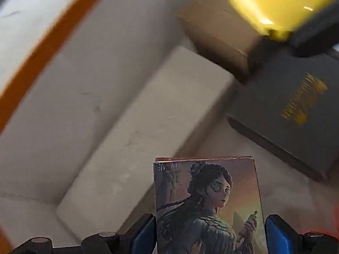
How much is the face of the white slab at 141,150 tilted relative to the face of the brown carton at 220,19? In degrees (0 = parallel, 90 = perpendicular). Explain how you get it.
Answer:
Normal (right, down, forward): (-0.35, -0.29, -0.89)
Other normal: (-0.33, -0.23, -0.92)
Result: 4°
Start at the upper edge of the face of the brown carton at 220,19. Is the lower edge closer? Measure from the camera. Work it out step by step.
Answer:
Normal (right, down, forward): (-0.33, -0.23, -0.92)
Result: yes
